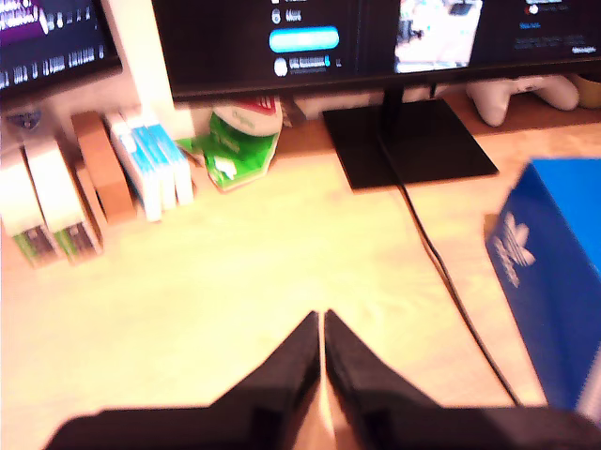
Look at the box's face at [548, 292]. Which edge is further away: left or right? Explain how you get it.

Normal (right, down, forward): (-1.00, -0.03, 0.00)
Result: the left edge

